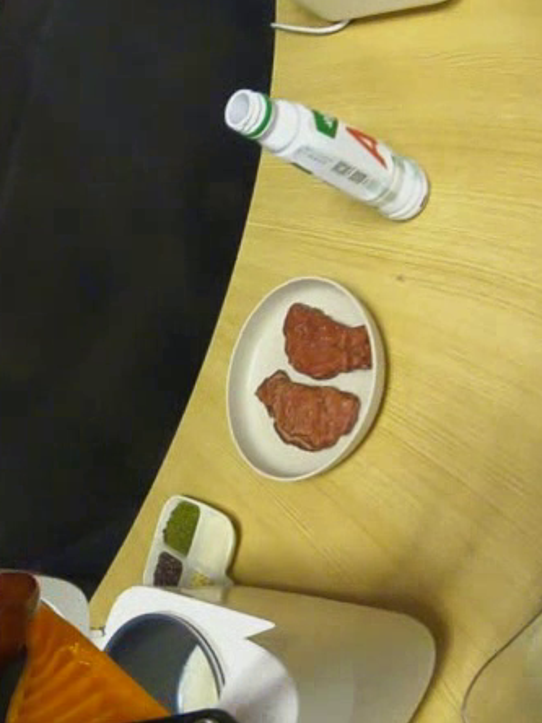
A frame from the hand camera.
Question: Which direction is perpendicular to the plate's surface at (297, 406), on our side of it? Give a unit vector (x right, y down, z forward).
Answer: (-0.72, -0.14, -0.68)

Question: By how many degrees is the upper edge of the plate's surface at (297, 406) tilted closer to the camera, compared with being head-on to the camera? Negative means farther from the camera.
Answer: -7

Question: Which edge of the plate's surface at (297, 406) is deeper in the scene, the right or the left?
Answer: left

